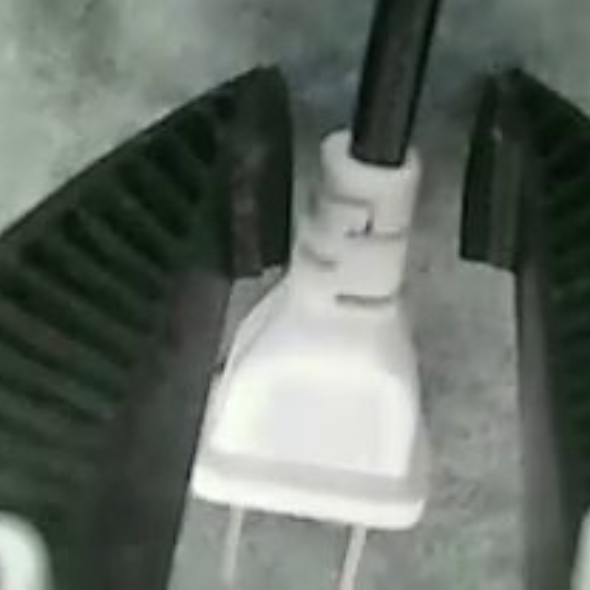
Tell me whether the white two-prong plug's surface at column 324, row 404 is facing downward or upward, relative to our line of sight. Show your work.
Normal (right, down, forward): (-0.16, 0.46, -0.88)
Result: Down
